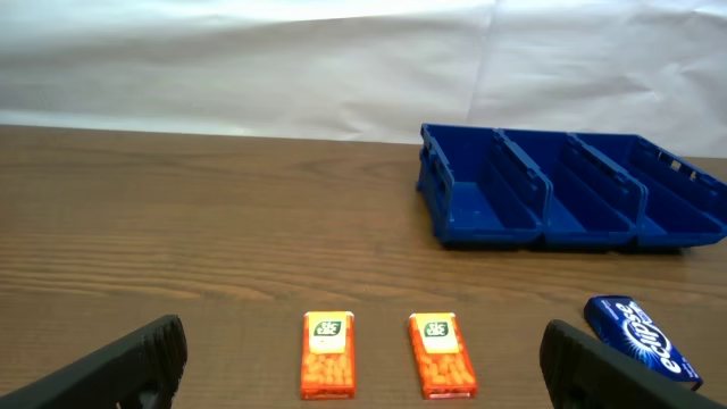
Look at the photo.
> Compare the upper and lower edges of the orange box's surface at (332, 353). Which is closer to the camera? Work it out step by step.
Normal (right, down, forward): [0.07, -0.82, -0.57]
Result: The lower edge
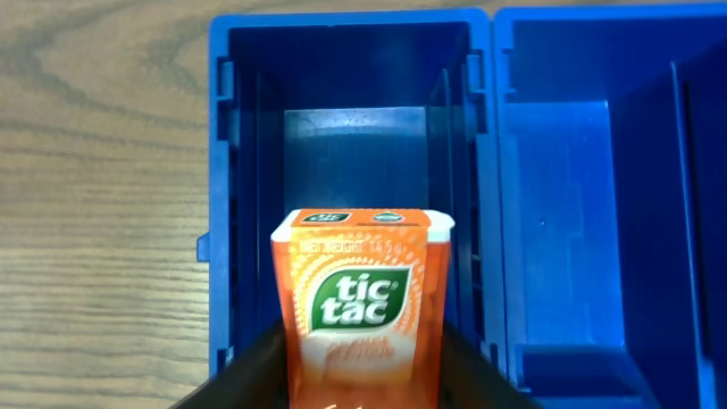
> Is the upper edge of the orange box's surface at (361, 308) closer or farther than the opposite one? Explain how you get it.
Normal (right, down, forward): [0.00, 0.17, -0.98]
Result: Closer
